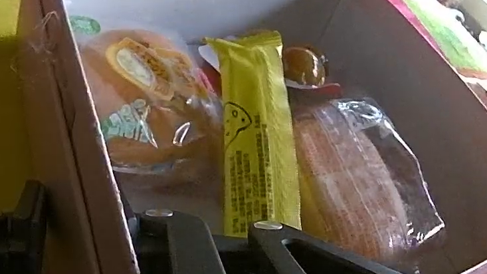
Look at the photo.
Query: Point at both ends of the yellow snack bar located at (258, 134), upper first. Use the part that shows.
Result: (248, 33) and (262, 235)
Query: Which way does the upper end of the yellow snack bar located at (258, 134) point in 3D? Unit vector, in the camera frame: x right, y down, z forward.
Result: x=-0.06, y=-0.88, z=0.46
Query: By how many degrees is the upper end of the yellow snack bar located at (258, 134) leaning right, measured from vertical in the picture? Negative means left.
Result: -4
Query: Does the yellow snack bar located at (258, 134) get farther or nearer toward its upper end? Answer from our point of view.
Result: farther
